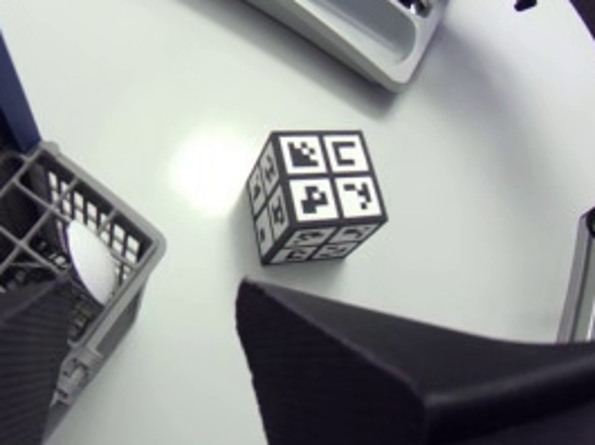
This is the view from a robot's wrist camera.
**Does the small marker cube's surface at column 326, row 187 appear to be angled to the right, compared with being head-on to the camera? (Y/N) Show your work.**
Normal (right, down, forward): x=0.33, y=-0.39, z=-0.86
Result: Y

